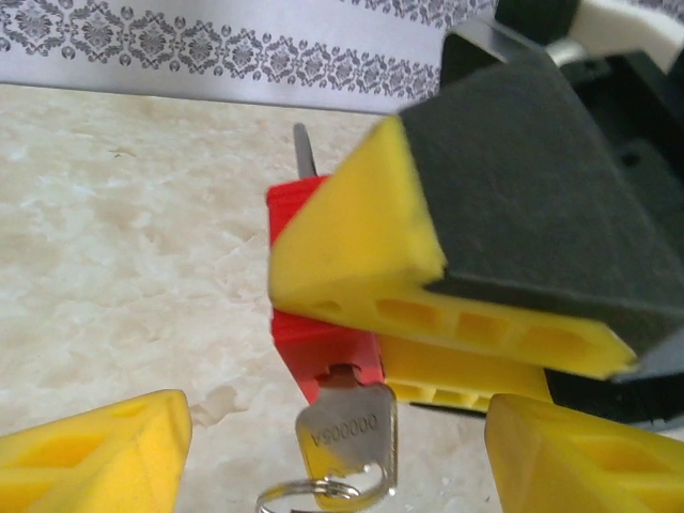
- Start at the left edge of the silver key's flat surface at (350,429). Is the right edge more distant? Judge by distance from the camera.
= no
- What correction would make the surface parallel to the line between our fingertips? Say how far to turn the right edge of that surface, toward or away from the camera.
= turn it away from the camera by 29 degrees
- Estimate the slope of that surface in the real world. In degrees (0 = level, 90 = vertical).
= 53 degrees
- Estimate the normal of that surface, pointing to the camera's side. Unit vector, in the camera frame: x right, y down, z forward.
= x=-0.47, y=-0.41, z=-0.78
